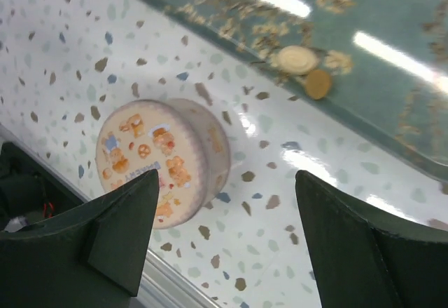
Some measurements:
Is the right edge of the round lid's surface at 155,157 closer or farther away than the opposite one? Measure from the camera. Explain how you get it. Normal (right, down, forward): (-0.38, 0.20, -0.90)
Result: closer
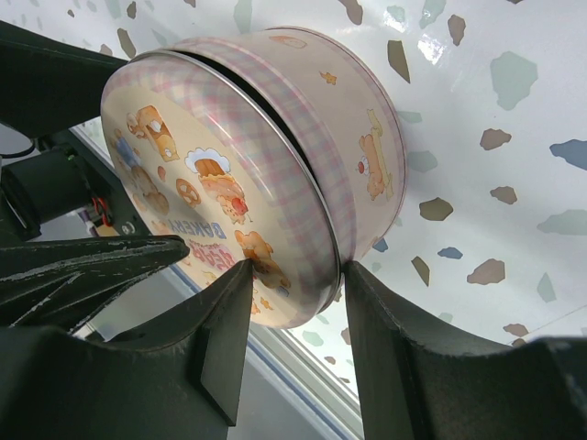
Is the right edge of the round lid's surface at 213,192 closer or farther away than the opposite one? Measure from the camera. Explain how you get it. Normal (right, down, forward): (-0.62, 0.52, -0.58)
Result: closer
